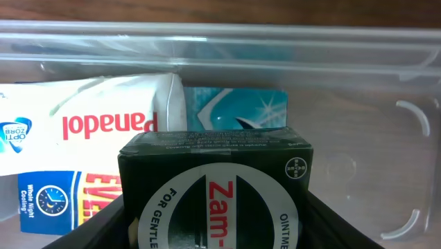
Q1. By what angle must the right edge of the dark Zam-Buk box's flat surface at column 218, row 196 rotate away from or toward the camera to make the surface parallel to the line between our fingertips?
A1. Turn it 2 degrees toward the camera

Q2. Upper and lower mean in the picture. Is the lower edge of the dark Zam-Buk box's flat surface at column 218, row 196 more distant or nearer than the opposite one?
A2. More distant

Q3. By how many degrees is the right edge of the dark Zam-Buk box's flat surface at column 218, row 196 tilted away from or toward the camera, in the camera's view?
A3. 2 degrees away from the camera

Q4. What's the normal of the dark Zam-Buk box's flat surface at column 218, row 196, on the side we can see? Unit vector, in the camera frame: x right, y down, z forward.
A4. (0.04, 0.23, -0.97)

